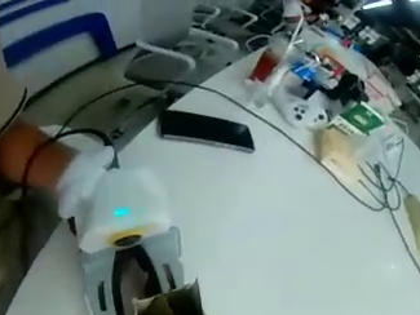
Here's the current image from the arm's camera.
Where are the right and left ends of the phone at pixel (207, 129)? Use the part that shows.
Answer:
(256, 142) and (158, 121)
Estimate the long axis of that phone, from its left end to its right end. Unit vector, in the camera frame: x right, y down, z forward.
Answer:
x=0.93, y=0.21, z=0.29
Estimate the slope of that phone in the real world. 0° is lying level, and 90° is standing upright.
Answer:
0°.
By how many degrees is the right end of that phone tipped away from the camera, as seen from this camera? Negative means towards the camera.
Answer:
16
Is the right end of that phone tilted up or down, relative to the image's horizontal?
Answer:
Down.
